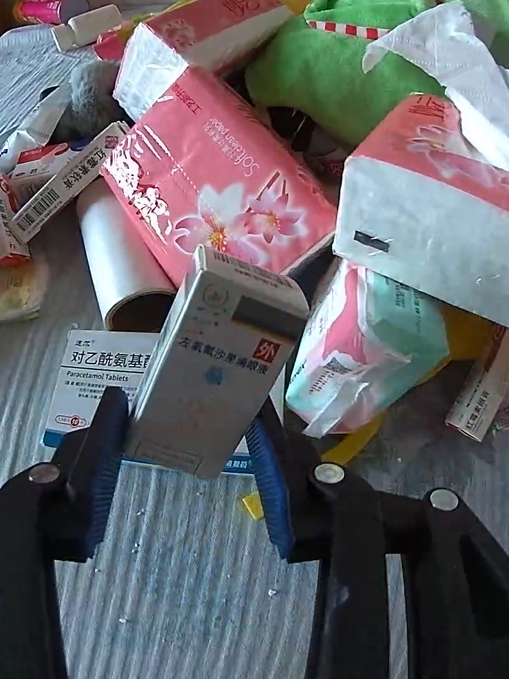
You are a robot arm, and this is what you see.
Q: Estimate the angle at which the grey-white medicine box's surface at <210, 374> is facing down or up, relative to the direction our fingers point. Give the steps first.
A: Normal (right, down, forward): x=0.08, y=0.46, z=-0.88
Fingers: x=-0.18, y=-0.35, z=0.92
Result: 7° down
